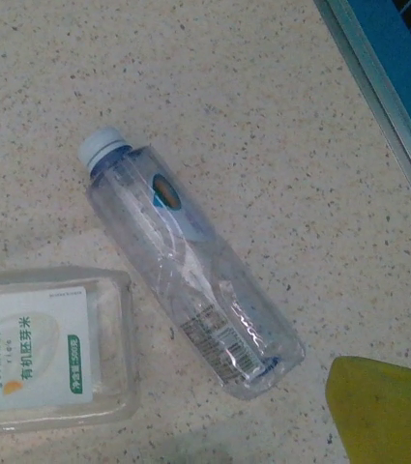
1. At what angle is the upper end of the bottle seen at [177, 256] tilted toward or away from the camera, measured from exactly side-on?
6° away
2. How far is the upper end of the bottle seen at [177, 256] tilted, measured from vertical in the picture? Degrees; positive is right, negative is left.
-35
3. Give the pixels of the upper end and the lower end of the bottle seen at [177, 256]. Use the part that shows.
[92, 134] and [270, 387]
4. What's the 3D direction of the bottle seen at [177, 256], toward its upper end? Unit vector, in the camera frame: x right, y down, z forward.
x=-0.58, y=-0.81, z=0.10
